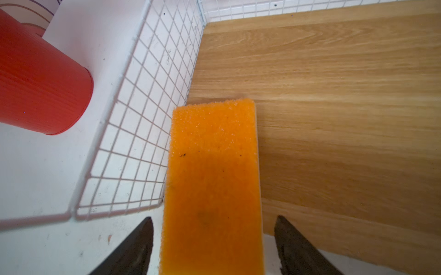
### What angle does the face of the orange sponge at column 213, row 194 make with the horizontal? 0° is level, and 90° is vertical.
2°

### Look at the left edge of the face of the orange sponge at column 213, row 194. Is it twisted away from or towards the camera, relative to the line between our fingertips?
Away from the camera

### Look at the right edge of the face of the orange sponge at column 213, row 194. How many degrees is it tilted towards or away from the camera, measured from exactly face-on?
13° towards the camera

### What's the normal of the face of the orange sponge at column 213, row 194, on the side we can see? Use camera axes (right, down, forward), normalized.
[-0.18, -0.29, -0.94]

